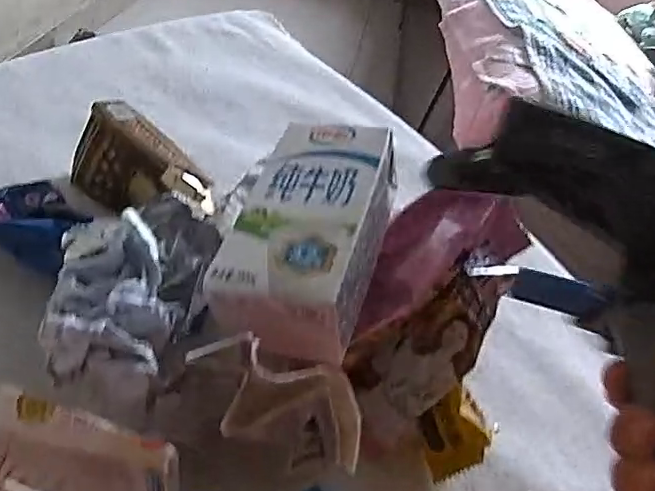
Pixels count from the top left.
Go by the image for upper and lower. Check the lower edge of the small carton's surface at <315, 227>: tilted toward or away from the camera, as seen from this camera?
Toward the camera
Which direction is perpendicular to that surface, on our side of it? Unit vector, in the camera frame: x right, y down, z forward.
[-0.07, -0.73, -0.68]
